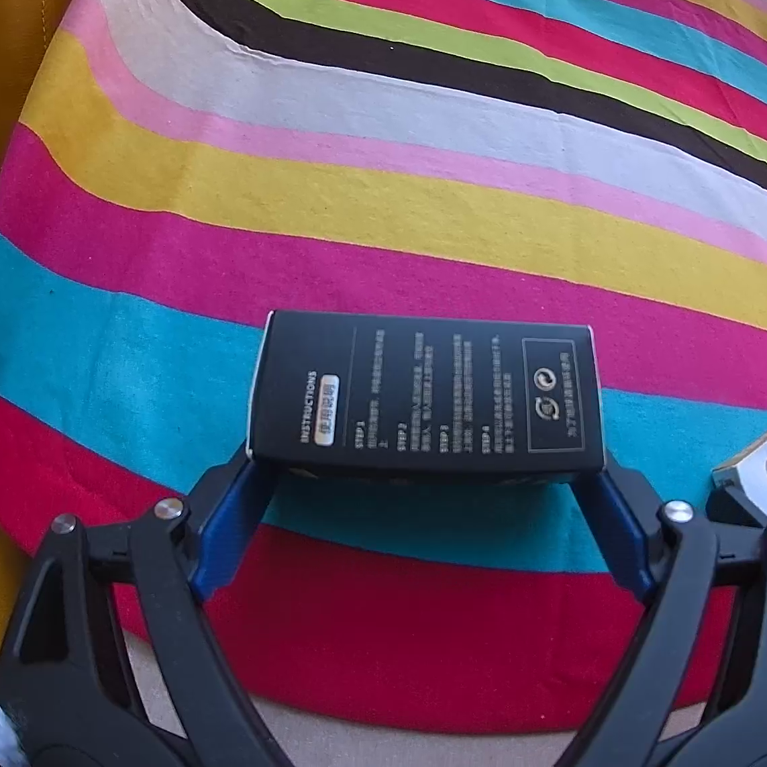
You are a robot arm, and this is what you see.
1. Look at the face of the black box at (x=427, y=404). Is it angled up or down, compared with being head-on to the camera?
up
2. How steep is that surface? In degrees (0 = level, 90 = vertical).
2 degrees
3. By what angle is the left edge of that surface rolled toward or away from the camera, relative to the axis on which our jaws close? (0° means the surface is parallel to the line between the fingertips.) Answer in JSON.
{"direction": "toward", "degrees": 2}
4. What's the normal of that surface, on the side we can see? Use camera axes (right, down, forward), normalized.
[-0.04, -0.31, -0.95]
